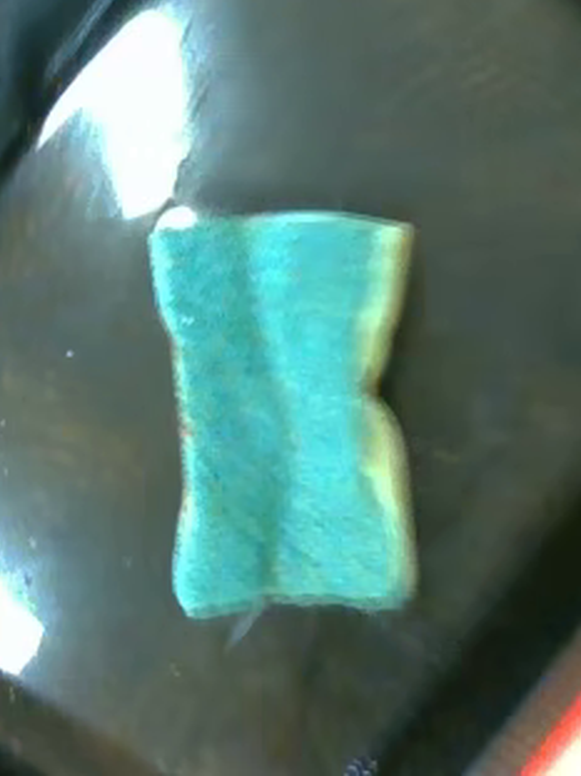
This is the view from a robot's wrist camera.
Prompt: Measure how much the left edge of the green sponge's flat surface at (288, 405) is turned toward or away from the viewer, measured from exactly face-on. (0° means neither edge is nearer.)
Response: Away by 4°

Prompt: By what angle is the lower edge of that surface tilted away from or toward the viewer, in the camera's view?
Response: Away by 6°

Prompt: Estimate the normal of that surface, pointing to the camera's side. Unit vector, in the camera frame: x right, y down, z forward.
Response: [-0.06, 0.09, -0.99]

